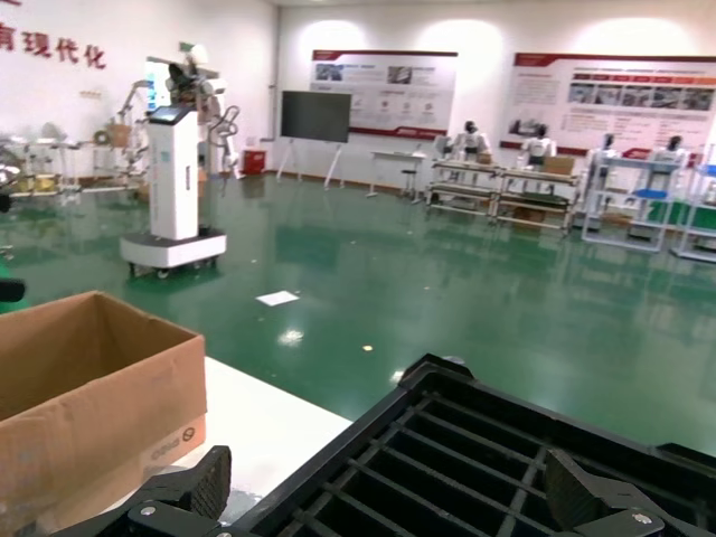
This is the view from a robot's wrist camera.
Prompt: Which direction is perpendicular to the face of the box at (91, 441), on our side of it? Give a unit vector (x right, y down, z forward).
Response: [0.86, 0.23, -0.45]

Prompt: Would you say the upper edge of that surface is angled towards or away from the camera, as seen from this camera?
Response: Towards

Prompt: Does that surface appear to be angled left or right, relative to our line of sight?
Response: Right

